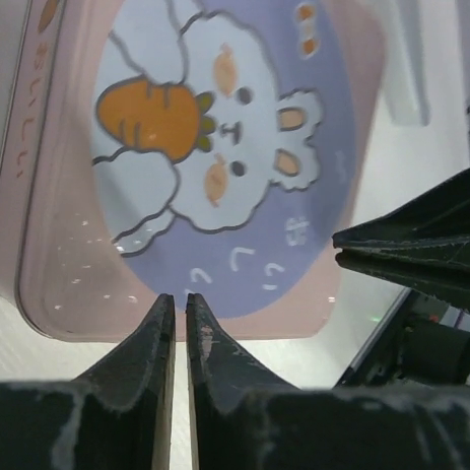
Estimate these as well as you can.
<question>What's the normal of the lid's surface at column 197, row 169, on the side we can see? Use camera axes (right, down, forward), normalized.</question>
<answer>[0.67, 0.17, -0.72]</answer>
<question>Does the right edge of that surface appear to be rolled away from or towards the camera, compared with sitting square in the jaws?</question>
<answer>away</answer>
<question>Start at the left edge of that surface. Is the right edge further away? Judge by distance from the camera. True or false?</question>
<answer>true</answer>
